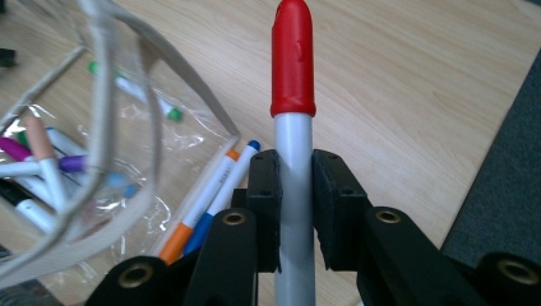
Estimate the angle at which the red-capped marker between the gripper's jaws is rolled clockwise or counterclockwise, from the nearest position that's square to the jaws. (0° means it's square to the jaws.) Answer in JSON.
{"direction": "counterclockwise", "degrees": 2}
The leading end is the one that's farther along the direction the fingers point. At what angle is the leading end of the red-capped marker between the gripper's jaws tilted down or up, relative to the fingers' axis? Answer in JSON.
{"direction": "up", "degrees": 63}
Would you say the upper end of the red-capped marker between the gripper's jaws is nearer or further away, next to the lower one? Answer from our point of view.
Further away.
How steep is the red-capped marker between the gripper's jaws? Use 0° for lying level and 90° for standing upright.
9 degrees.
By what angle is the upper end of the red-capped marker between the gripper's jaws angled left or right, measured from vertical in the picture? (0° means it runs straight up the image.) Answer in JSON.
{"direction": "left", "degrees": 2}
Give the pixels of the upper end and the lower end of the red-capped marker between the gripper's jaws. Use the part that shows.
(289, 0) and (300, 305)
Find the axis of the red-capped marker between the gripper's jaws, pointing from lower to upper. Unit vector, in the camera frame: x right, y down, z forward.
(-0.02, -0.99, 0.16)
